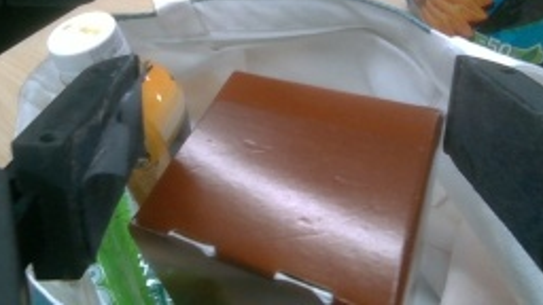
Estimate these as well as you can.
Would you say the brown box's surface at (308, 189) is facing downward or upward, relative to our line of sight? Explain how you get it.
Normal (right, down, forward): x=-0.11, y=-0.60, z=-0.79
Result: up

